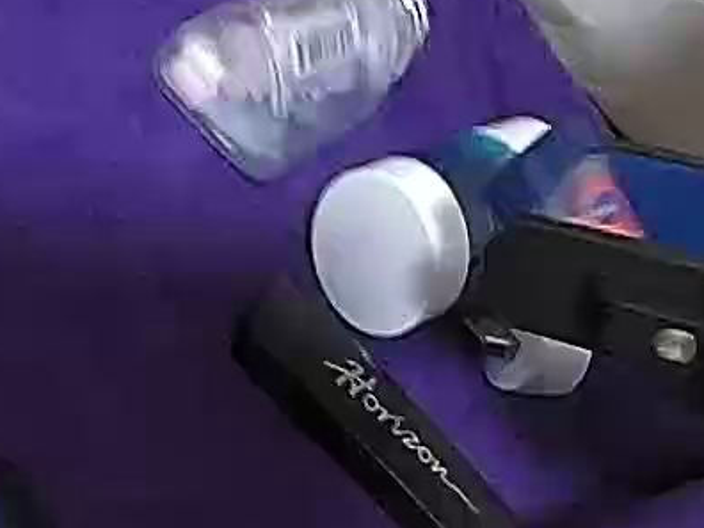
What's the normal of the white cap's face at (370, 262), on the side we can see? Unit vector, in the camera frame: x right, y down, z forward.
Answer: (-0.54, 0.21, -0.81)
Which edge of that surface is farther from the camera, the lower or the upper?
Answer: Lower
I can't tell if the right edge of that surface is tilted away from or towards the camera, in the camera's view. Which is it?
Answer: Towards
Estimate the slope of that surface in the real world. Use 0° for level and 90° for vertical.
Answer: 83°
